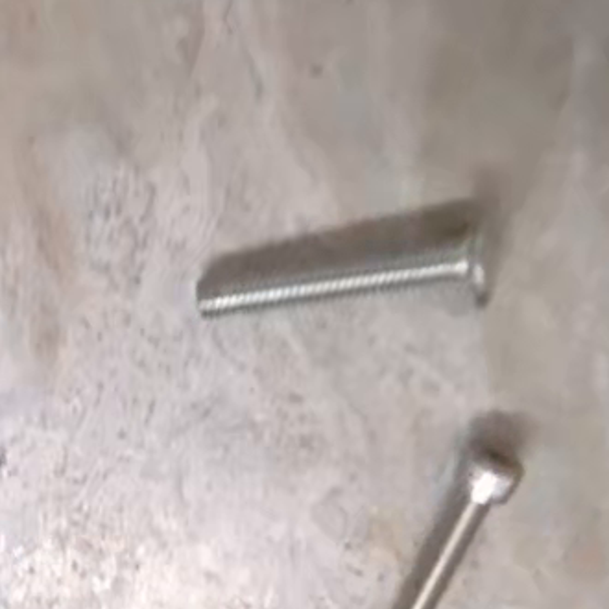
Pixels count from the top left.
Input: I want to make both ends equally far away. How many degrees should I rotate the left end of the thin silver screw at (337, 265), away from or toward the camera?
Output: turn it away from the camera by 4 deg
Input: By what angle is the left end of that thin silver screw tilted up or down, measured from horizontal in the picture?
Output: down by 11 deg
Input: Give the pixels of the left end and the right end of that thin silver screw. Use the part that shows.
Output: (194, 292) and (487, 237)
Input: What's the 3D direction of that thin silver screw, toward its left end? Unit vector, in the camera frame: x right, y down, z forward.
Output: [-0.99, 0.16, -0.04]
